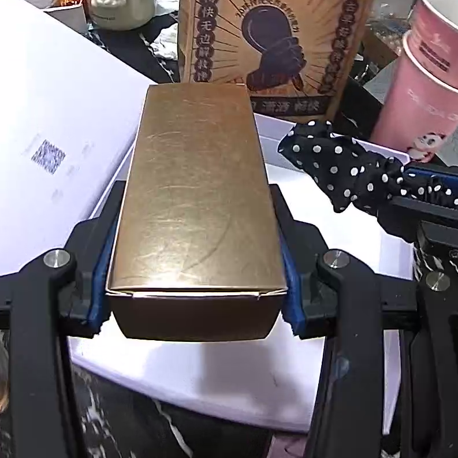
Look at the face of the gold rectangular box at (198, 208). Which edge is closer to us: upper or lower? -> lower
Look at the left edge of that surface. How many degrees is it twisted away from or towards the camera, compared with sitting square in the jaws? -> 0°
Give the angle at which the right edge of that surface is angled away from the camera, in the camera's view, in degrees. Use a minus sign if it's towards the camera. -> 2
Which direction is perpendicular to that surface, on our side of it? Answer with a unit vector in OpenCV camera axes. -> x=0.08, y=-0.60, z=-0.80
